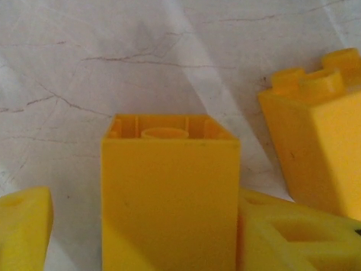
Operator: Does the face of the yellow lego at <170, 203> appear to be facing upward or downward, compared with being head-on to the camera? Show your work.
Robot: Normal (right, down, forward): [0.15, 0.26, -0.95]
Result: Down
